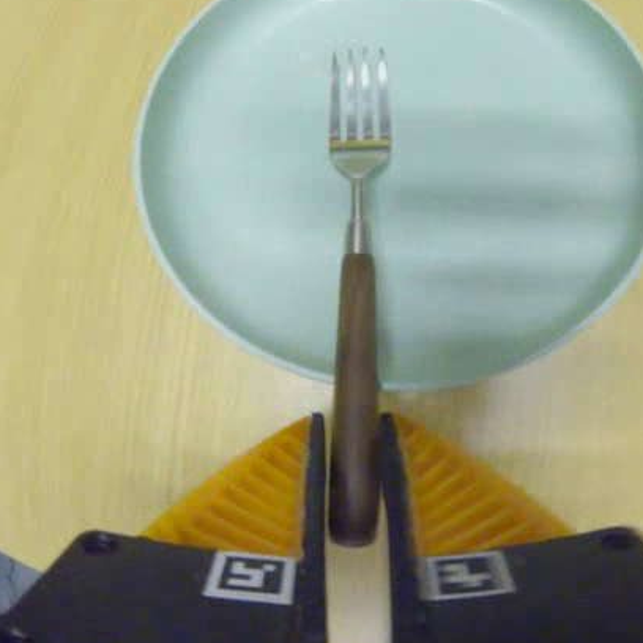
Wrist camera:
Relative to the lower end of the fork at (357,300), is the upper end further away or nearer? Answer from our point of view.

Further away

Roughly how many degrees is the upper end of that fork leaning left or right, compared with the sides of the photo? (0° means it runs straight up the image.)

1 degree right

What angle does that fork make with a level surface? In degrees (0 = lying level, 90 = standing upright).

14 degrees

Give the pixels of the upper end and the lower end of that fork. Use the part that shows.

(361,49) and (354,546)

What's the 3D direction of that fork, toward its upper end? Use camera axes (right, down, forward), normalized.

x=0.04, y=-0.95, z=0.32

